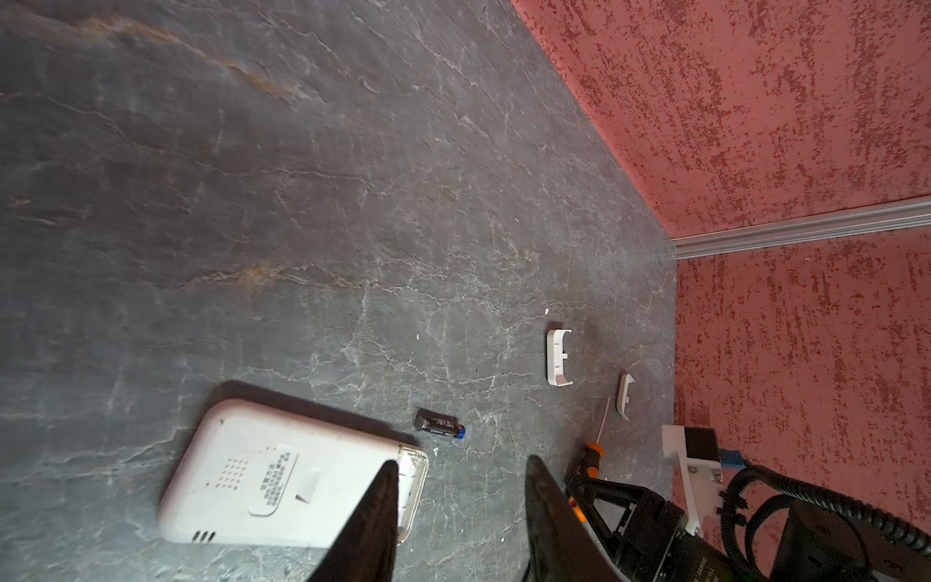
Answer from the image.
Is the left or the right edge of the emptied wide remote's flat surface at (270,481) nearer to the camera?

The left edge.

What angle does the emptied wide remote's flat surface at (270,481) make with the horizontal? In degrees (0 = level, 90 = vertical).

1°.

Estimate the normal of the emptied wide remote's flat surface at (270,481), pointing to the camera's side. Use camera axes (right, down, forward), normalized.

[0.68, -0.09, -0.73]

